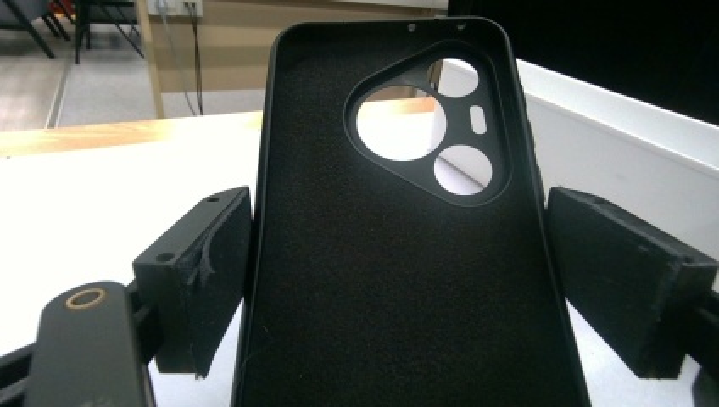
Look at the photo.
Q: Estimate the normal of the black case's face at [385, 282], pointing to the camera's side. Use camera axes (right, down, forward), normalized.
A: x=0.00, y=-0.42, z=-0.91
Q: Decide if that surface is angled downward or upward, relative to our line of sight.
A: Up.
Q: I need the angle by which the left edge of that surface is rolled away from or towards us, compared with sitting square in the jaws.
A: 0°.
